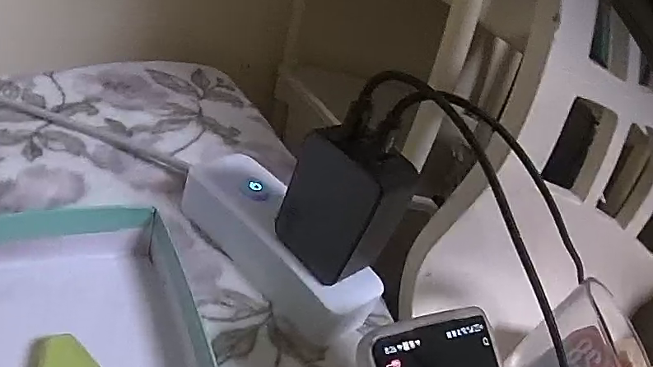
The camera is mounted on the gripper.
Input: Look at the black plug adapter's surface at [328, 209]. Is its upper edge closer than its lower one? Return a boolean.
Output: true
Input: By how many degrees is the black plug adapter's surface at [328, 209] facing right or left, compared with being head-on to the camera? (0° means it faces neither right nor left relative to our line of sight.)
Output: 38 degrees left
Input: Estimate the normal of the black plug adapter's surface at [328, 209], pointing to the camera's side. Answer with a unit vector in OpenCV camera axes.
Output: x=-0.58, y=0.25, z=-0.77
